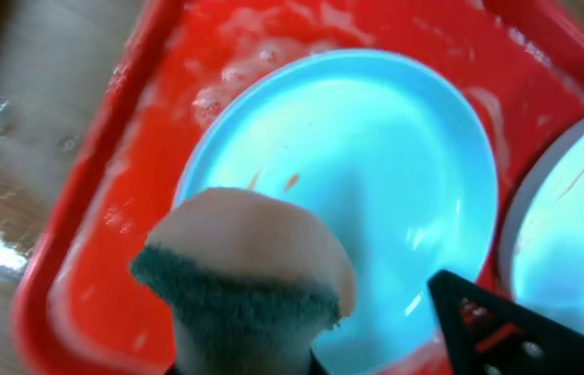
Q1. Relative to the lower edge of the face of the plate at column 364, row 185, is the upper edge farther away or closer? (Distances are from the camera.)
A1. Closer.

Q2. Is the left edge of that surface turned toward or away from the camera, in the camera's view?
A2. Toward.

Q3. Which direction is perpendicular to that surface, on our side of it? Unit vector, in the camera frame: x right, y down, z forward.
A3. x=0.31, y=0.23, z=-0.92

